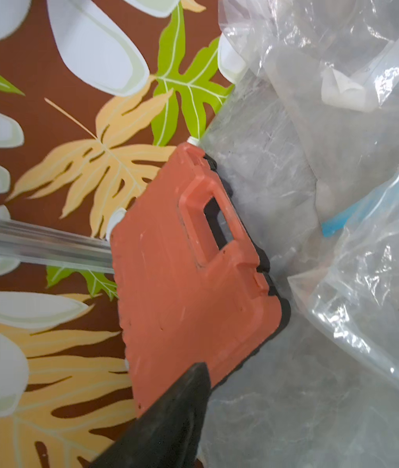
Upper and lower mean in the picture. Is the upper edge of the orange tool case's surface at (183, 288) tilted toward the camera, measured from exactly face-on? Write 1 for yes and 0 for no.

0

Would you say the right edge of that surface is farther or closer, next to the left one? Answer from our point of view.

closer

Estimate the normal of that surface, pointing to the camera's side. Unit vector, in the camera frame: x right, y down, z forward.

x=-0.77, y=-0.25, z=-0.59

